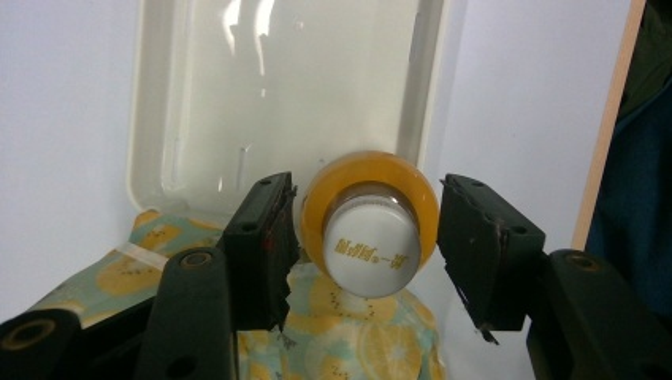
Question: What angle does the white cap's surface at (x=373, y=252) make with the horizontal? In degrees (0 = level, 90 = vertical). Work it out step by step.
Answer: Normal (right, down, forward): [-0.10, 0.16, -0.98]
Up: [-0.09, 0.12, -0.99]
Result: 2°

